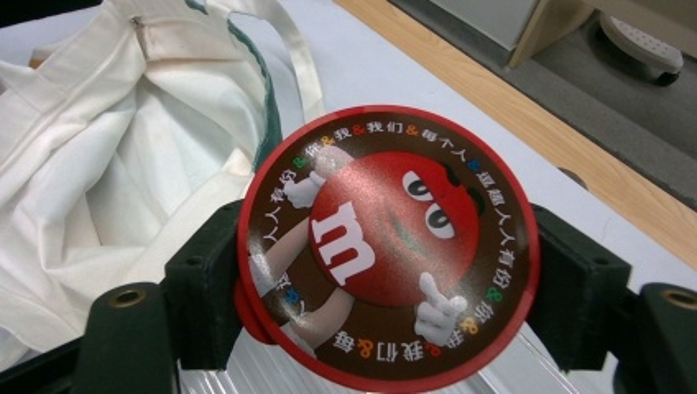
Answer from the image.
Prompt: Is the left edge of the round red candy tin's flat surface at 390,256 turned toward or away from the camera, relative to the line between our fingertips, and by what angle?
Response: 0°

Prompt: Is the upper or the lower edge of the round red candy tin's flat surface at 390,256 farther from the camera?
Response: Upper

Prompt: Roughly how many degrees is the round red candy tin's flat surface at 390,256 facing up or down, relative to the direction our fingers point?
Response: 38° up

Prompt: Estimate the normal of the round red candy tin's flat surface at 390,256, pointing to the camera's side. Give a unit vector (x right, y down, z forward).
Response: (0.01, -0.35, -0.94)

